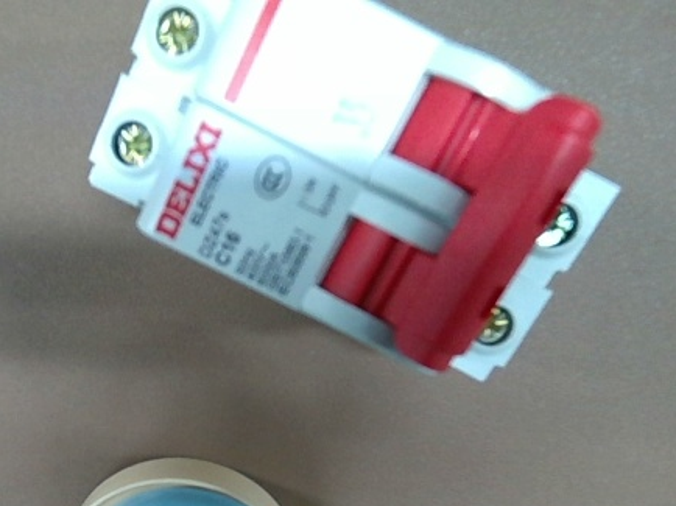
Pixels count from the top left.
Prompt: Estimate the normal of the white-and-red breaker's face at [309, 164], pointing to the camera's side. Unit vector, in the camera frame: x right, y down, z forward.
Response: x=0.01, y=0.05, z=-1.00

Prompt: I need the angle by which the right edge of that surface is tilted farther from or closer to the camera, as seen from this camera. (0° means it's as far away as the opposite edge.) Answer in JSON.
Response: {"direction": "closer", "degrees": 2}

